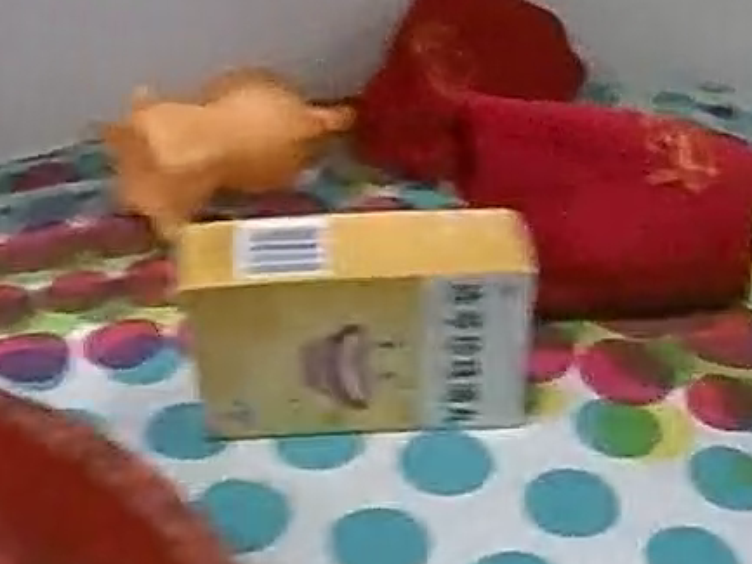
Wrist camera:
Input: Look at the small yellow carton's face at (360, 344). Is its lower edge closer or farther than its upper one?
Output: farther
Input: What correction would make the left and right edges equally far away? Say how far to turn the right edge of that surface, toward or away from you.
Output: turn it toward me by 4°
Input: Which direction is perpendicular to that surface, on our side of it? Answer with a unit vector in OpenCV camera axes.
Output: [0.07, 0.55, -0.83]
